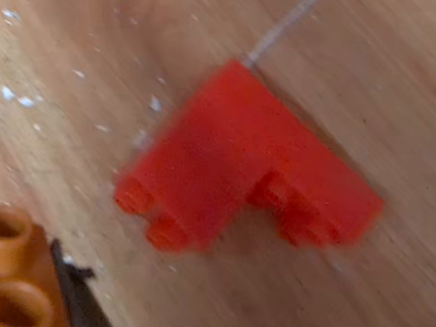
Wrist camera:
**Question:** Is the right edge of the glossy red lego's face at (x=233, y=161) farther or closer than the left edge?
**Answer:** farther

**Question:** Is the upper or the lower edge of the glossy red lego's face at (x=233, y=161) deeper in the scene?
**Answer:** upper

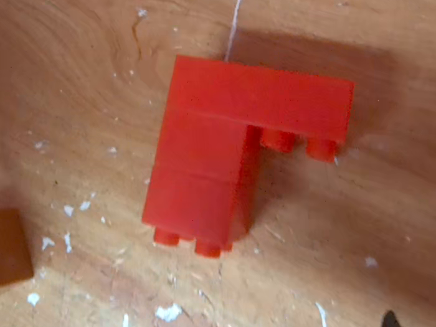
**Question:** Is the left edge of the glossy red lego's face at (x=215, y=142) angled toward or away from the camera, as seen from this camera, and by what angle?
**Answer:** away by 17°

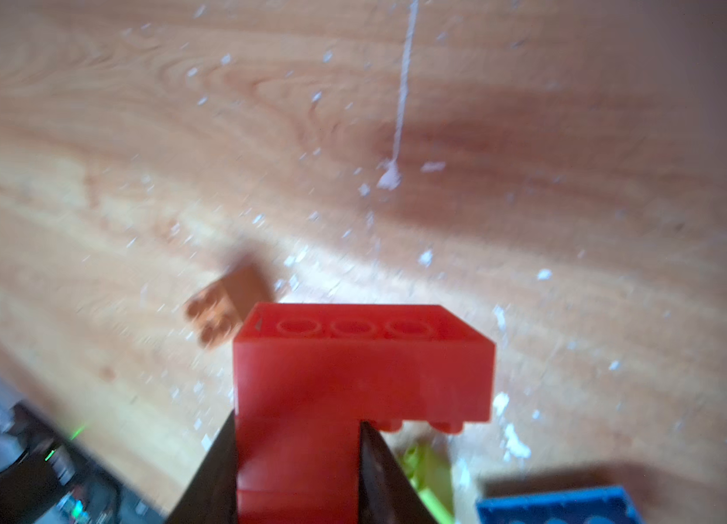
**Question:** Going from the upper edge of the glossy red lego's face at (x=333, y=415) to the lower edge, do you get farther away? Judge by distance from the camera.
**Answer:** yes

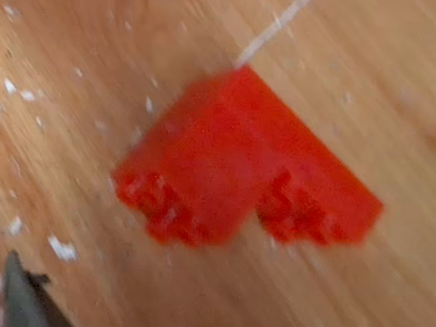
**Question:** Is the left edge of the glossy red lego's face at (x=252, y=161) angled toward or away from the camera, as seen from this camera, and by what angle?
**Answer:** toward by 41°

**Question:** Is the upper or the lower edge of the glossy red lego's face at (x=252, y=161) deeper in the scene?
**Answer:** upper

